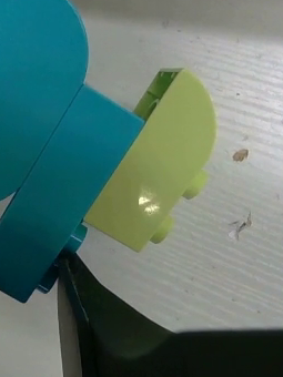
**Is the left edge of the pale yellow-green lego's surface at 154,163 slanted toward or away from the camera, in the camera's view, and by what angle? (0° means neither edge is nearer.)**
toward the camera by 11°

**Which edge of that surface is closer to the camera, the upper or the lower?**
the upper edge

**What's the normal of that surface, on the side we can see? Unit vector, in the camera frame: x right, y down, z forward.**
[0.16, 0.25, -0.95]

